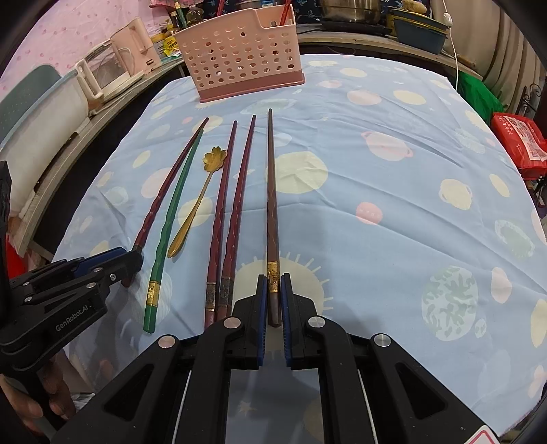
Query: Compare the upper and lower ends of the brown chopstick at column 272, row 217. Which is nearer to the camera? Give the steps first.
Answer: Ends: lower column 275, row 327; upper column 270, row 108
Axis, upper to lower (right, down, forward): [0.02, 0.83, -0.56]
Result: lower
